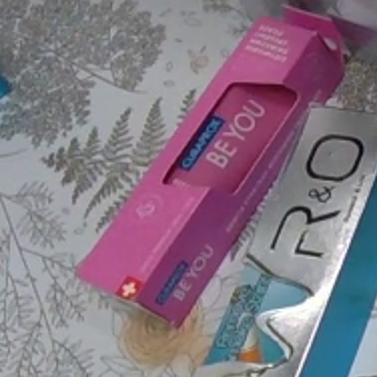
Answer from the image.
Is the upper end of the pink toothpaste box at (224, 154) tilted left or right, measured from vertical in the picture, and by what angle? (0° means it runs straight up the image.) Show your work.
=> Ends: upper (319, 12); lower (126, 302)
Result: right by 34°
